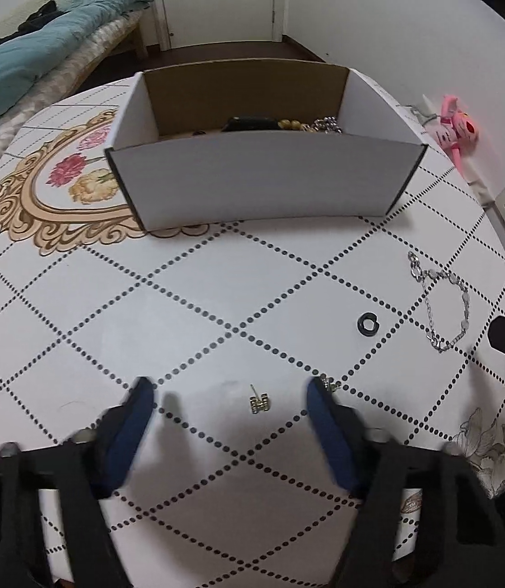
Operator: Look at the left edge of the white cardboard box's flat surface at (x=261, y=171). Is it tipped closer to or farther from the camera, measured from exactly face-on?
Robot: Closer.
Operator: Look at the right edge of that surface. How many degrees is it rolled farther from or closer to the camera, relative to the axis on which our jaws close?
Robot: 6° farther.
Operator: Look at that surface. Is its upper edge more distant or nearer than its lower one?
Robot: Nearer.
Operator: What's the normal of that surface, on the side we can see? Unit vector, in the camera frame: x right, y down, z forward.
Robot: [0.13, 0.91, -0.38]
